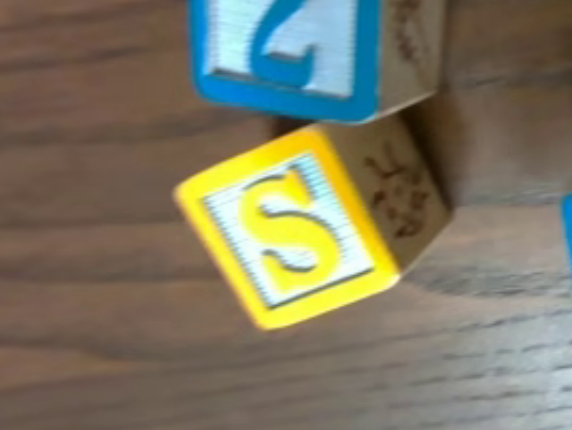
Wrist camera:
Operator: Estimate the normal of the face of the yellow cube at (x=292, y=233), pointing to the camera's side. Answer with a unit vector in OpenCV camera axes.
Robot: x=-0.44, y=0.30, z=-0.84
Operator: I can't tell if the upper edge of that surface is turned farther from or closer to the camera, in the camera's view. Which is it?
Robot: Closer.
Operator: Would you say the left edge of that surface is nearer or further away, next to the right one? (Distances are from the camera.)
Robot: Further away.
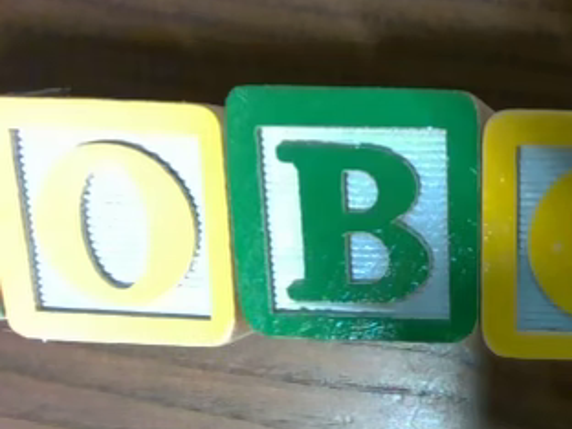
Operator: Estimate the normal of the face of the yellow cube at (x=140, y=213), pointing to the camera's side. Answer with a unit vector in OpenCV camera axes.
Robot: x=-0.43, y=0.08, z=-0.90
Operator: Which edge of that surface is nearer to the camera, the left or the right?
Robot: Right.
